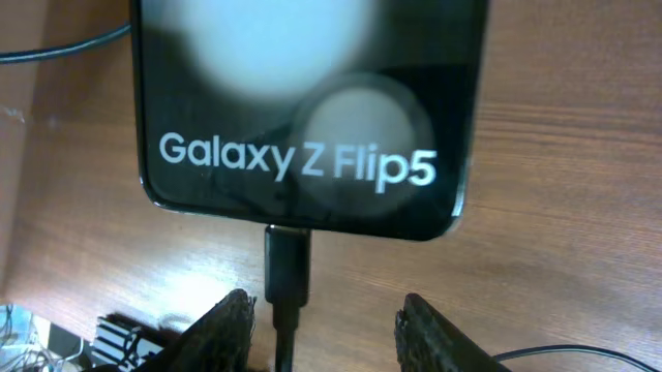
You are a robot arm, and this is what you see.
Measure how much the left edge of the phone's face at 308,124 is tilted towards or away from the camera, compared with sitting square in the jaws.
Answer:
away by 14 degrees
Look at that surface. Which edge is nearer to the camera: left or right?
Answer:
right
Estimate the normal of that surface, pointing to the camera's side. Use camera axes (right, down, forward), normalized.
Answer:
[-0.23, 0.14, -0.96]
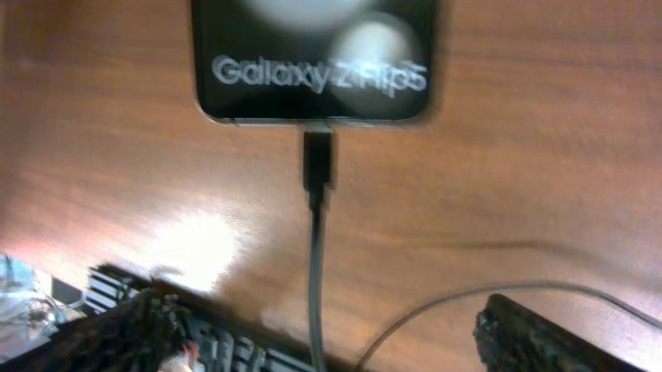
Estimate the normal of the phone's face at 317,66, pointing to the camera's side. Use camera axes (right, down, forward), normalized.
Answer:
[0.08, 0.21, -0.97]
